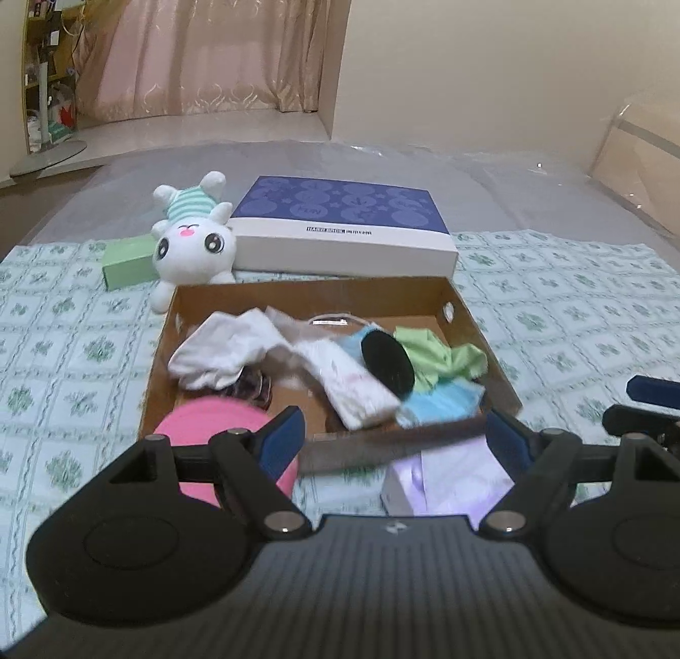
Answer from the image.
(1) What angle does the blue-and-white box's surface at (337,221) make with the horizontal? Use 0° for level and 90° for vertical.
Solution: 1 degree.
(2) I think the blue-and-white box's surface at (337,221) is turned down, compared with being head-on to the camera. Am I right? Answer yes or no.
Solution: No.
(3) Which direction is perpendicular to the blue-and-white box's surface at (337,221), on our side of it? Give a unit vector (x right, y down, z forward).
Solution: (0.06, -0.75, -0.66)
